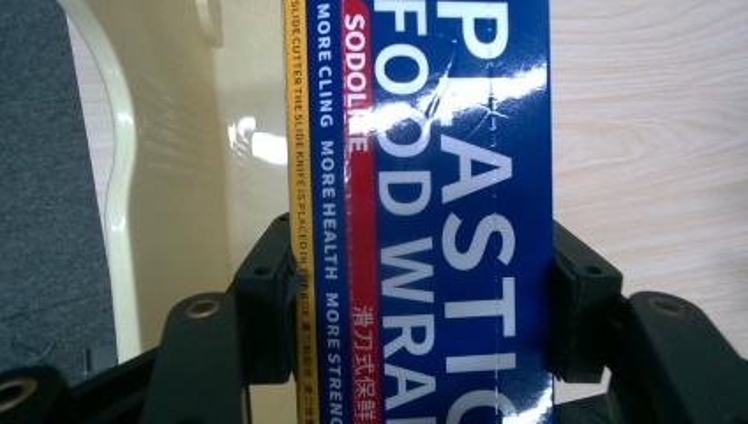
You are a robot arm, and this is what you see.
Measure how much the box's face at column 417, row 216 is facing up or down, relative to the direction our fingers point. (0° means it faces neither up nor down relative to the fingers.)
17 deg up
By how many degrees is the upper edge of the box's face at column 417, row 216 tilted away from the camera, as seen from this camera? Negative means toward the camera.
-2
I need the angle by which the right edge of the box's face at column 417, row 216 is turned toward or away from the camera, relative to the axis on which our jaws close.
3 deg away
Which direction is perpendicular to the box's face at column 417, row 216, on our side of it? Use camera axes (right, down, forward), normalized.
(0.04, 0.03, -1.00)
